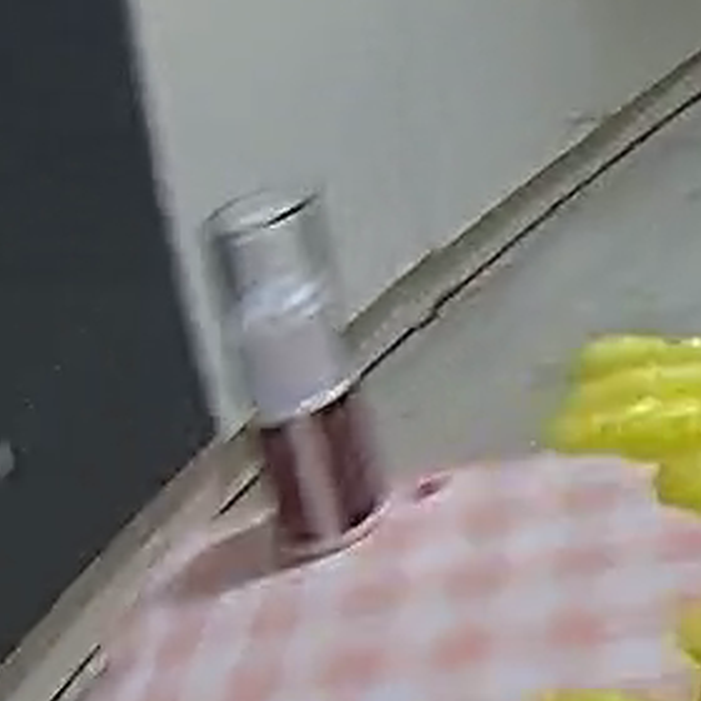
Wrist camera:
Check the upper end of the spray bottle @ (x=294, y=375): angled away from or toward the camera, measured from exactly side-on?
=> Toward
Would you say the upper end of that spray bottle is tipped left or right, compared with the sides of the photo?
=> Left
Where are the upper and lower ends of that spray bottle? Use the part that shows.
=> (x=255, y=198) and (x=341, y=550)
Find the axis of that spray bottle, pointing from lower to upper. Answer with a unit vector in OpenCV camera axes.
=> [-0.26, -0.94, -0.23]
